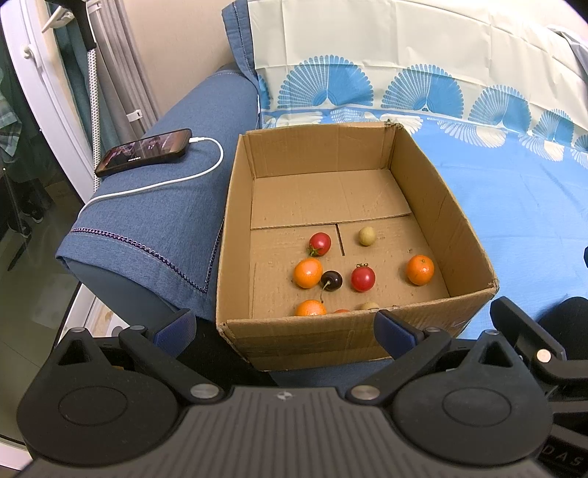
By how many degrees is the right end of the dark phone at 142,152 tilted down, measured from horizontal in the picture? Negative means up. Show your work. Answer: Ends: right 193,140; left 93,167
Result: -15
